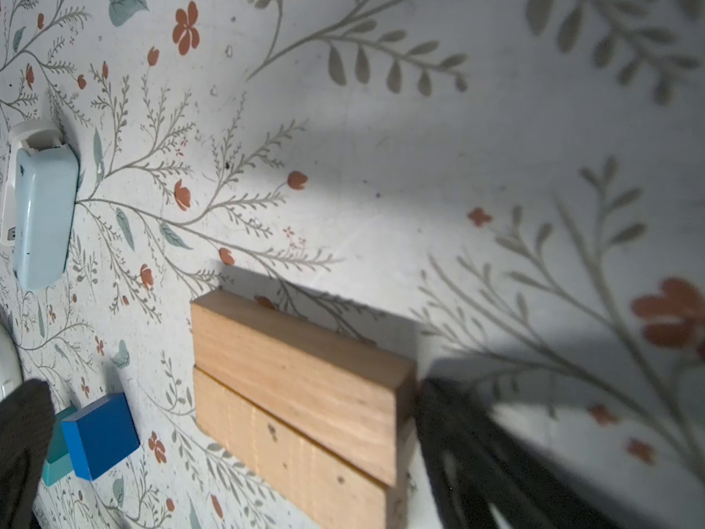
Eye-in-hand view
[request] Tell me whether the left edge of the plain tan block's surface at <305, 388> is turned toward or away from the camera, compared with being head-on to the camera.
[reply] away from the camera
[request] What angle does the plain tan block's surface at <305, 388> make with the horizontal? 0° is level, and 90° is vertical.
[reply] 0°
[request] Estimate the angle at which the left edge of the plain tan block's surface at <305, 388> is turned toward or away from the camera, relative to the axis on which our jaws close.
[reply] 45° away from the camera
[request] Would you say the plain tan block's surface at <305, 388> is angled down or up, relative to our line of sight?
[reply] down
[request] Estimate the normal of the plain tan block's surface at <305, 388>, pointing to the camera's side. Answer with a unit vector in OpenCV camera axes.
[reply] [-0.46, 0.29, -0.84]
